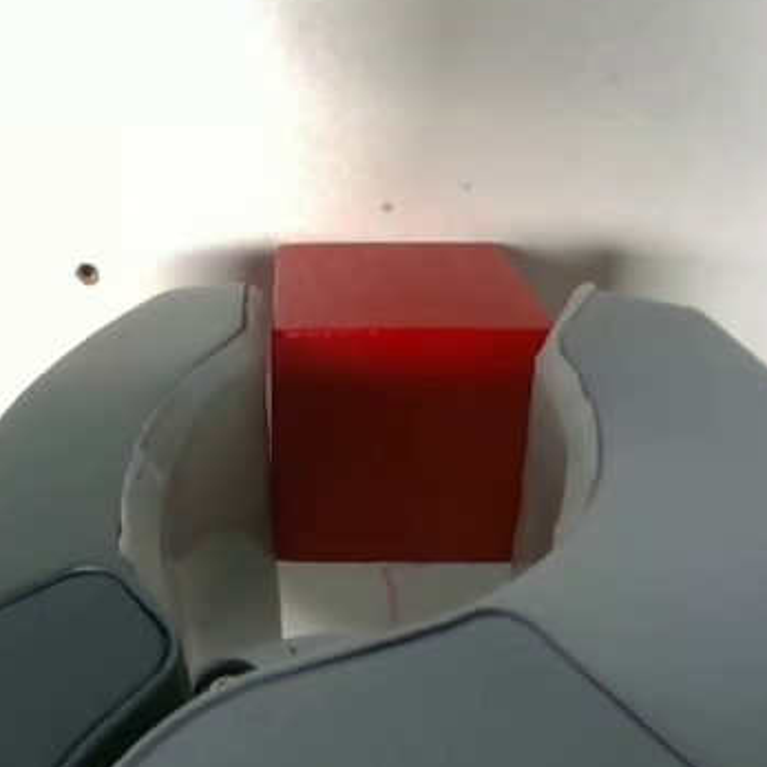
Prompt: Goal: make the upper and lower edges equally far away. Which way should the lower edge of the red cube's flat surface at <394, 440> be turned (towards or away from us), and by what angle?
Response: Turn it 29 degrees towards us.

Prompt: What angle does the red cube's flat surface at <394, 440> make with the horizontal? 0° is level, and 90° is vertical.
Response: 2 degrees.

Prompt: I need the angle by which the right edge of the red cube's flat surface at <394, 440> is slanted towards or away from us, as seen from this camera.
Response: 7 degrees away from us.

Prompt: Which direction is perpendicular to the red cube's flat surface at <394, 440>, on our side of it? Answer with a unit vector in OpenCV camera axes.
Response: x=0.10, y=0.43, z=-0.90

